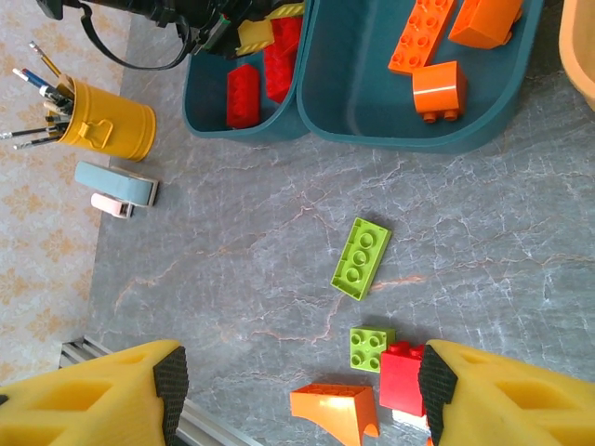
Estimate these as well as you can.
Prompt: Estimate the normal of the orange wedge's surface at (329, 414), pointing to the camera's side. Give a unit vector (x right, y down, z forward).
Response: x=-0.61, y=-0.09, z=-0.78

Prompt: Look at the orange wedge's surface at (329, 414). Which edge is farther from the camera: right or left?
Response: the left edge

